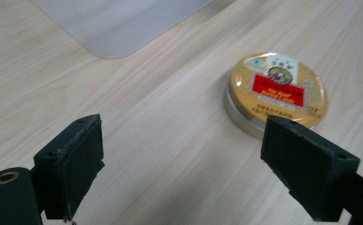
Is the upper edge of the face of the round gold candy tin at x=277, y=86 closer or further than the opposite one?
Further

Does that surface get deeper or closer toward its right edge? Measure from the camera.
Deeper

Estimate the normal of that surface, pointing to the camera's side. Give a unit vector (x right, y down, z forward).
[0.08, -0.50, -0.86]

